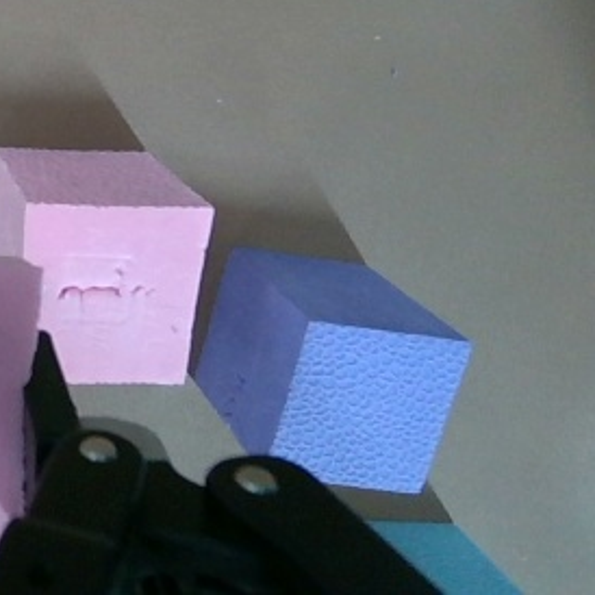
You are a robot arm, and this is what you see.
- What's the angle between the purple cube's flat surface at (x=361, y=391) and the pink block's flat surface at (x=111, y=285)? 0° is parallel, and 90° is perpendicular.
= 0 degrees.
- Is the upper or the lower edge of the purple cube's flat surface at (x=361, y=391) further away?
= Lower.
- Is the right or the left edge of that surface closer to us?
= Left.
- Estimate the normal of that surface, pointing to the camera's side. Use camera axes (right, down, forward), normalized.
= [0.45, 0.43, -0.79]
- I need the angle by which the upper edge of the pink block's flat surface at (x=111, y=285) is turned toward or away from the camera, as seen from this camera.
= Toward by 27 degrees.
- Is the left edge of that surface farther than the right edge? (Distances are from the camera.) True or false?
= False.
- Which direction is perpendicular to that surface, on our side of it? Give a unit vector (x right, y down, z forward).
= [0.46, 0.43, -0.78]
